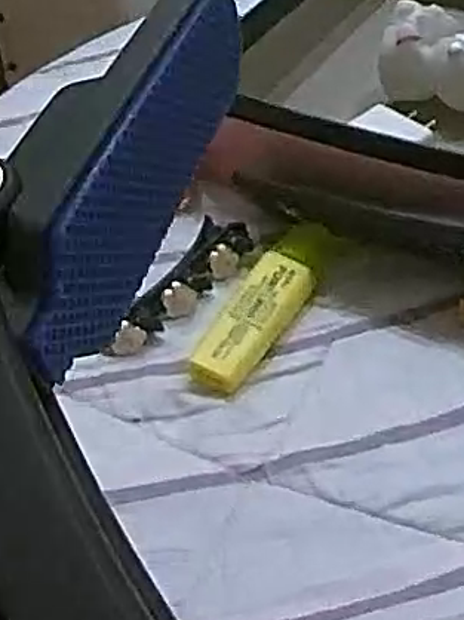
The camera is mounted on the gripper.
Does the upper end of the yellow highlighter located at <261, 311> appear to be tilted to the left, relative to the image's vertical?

no

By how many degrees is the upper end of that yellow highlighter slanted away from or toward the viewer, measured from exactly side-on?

37° away from the viewer

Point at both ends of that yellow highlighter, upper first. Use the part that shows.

<322, 229> and <200, 391>

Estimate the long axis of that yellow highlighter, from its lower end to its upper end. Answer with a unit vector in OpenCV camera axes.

x=0.50, y=-0.65, z=0.58

